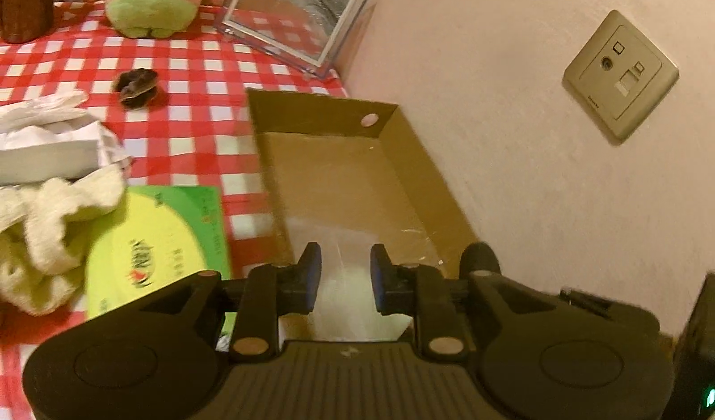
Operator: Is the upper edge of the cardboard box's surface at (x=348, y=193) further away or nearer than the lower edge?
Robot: Further away
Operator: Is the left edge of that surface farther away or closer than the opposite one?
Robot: Closer
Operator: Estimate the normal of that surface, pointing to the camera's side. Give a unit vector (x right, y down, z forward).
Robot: (0.42, -0.55, -0.72)
